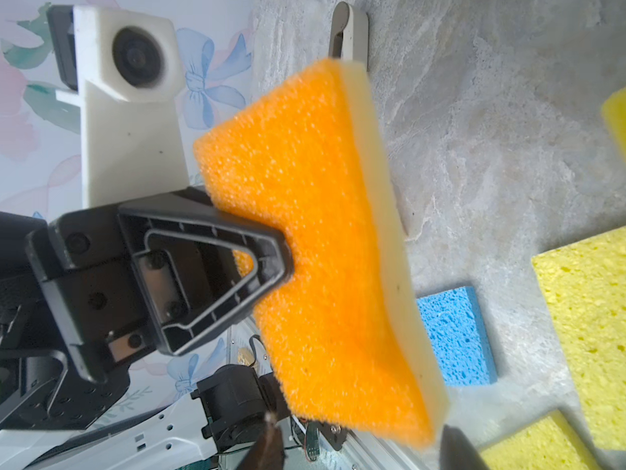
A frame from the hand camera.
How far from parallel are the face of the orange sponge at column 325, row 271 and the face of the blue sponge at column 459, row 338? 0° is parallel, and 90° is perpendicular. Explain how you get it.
Normal (right, down, forward): x=-0.60, y=0.25, z=-0.76
Other normal: x=-0.81, y=-0.04, z=-0.58
Result: 23°
